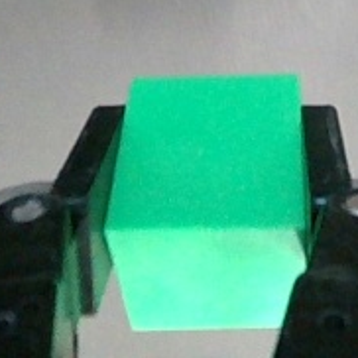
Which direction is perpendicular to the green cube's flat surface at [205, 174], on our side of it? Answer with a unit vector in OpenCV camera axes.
(-0.09, -0.56, -0.83)
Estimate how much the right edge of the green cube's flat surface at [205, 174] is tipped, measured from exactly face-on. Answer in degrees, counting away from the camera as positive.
-4
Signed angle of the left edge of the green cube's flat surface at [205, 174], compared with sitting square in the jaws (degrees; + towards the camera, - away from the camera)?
0
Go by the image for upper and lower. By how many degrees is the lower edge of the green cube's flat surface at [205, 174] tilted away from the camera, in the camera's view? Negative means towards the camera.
-34
